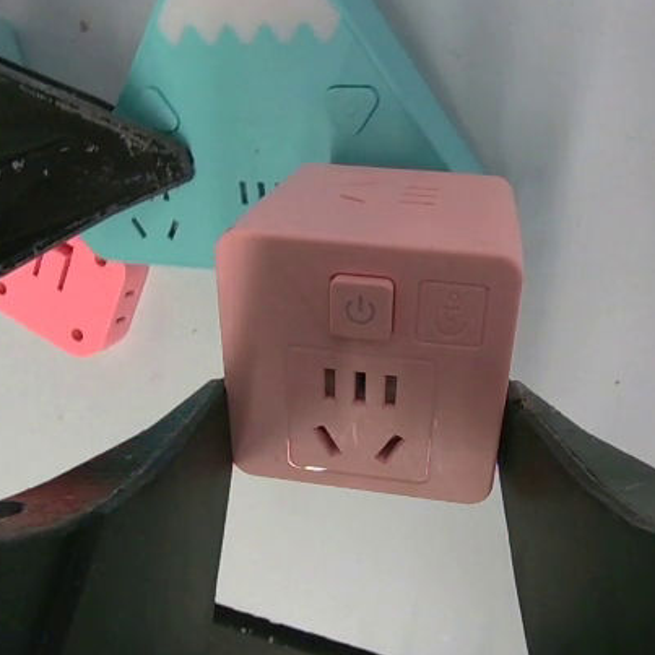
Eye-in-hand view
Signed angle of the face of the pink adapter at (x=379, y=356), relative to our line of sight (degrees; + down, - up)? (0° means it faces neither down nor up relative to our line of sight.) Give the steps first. Normal (right, down, forward): (-0.18, 0.35, -0.92)
Result: 23
